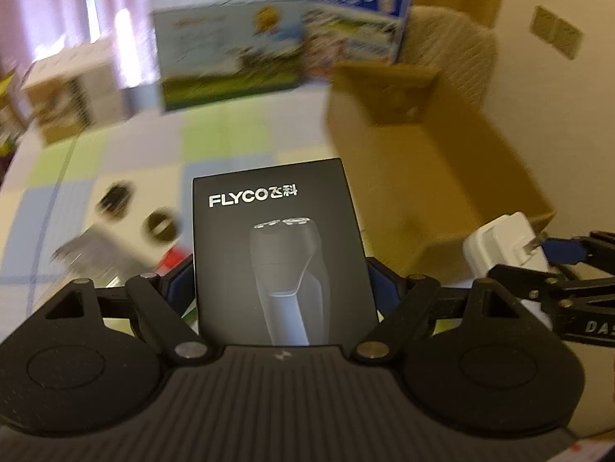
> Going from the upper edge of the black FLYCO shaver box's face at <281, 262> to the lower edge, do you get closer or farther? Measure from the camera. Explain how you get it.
Normal (right, down, forward): (0.04, -0.33, -0.94)
Result: Closer.
